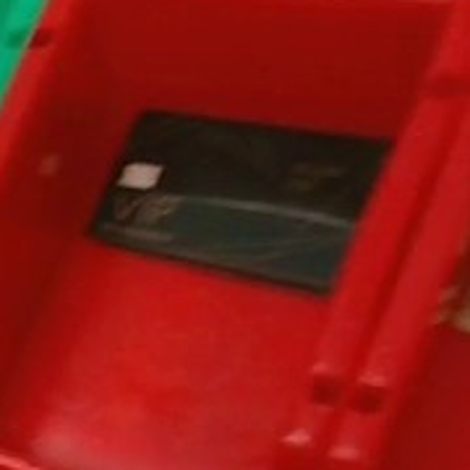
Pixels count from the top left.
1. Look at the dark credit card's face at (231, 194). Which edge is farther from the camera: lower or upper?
the upper edge
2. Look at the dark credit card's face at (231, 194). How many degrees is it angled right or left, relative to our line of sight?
6° left
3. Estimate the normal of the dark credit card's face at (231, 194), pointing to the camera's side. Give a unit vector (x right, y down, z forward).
x=-0.08, y=-0.44, z=-0.90
